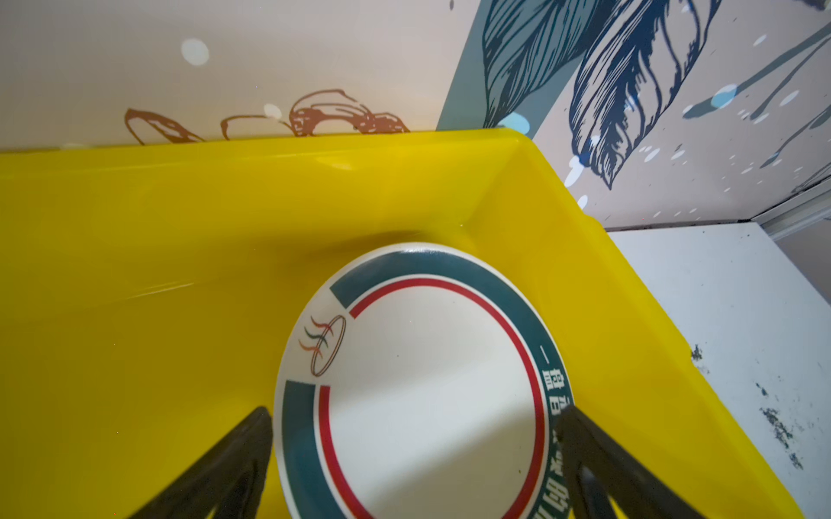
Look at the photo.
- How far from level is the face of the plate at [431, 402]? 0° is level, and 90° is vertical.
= 1 deg.
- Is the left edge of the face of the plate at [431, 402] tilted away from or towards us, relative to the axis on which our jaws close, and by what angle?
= Towards by 16 deg.
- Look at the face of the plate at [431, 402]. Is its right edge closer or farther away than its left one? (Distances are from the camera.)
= Farther away.
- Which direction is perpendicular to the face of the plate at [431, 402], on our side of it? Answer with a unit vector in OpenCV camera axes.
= [0.29, -0.47, -0.84]
